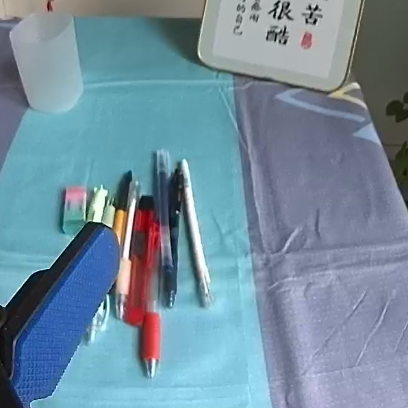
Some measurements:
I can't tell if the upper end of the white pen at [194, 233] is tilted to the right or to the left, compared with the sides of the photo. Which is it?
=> to the left
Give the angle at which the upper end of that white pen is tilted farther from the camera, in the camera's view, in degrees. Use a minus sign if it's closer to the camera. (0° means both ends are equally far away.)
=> 36
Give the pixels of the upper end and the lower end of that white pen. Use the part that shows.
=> [182, 159] and [208, 306]
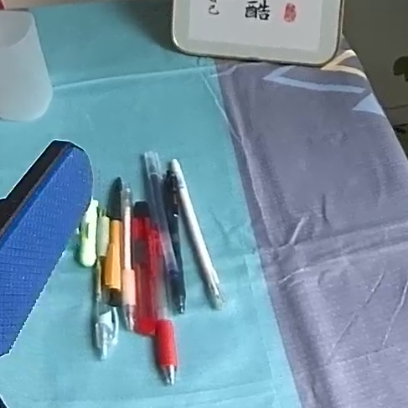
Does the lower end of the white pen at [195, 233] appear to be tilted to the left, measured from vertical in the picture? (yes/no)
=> no
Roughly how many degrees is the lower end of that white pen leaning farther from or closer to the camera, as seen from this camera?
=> 36° closer to the camera
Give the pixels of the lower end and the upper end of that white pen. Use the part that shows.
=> [220, 306] and [173, 159]
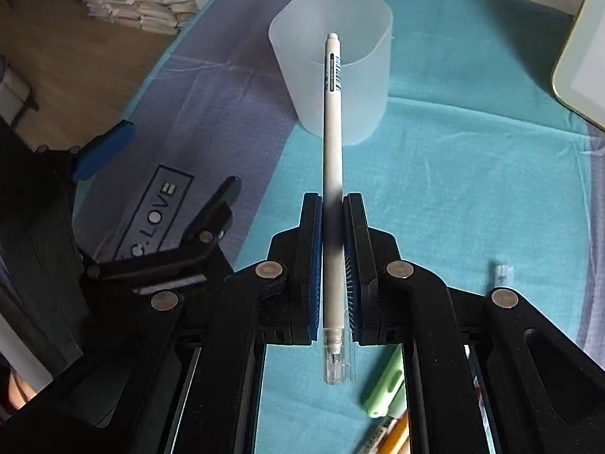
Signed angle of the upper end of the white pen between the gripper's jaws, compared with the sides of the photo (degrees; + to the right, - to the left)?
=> -1
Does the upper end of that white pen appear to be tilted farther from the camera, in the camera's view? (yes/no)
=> yes
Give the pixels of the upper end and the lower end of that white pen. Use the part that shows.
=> [331, 33] and [335, 383]
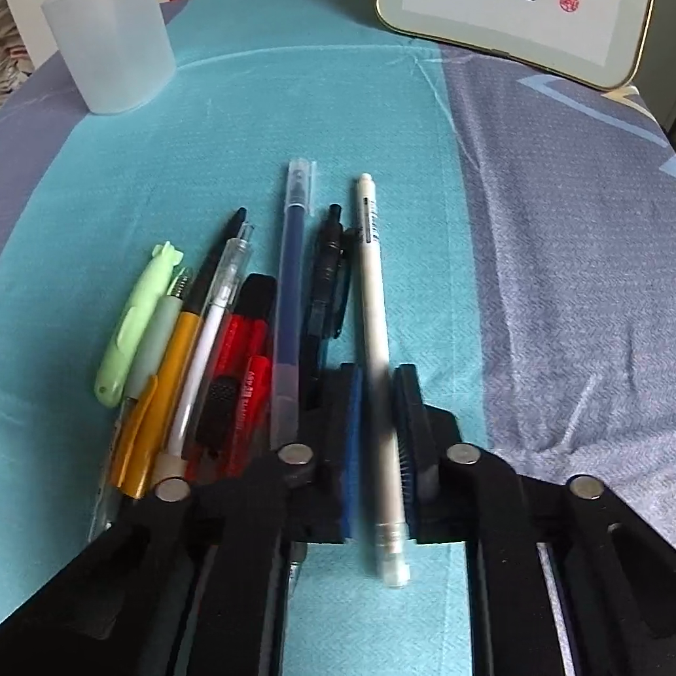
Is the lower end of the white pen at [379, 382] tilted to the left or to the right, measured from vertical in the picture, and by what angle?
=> 4° to the right
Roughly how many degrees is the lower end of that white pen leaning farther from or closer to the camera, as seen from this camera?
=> 22° closer to the camera
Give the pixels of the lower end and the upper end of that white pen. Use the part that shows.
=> [396, 587] and [363, 173]
